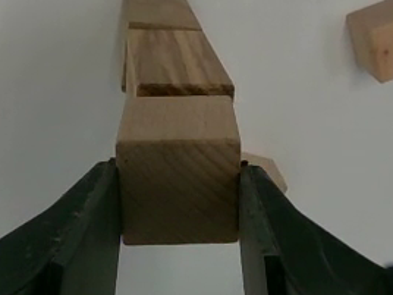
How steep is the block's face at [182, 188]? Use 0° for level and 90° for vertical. 7 degrees
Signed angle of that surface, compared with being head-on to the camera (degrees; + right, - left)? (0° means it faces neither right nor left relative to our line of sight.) 2
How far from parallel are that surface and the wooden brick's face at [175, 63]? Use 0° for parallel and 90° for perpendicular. 86 degrees
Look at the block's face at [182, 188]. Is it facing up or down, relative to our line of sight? down
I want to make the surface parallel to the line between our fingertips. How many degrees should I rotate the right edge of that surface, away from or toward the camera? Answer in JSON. {"turn": "toward", "degrees": 3}
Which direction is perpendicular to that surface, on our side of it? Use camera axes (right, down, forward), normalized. [0.05, 0.40, -0.91]
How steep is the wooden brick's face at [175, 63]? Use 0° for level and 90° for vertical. 90 degrees
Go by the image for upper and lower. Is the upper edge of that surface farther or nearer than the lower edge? farther
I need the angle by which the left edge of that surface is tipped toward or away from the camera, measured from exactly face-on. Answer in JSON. {"direction": "toward", "degrees": 4}
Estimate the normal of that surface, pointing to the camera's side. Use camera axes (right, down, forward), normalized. [0.03, -0.88, -0.47]
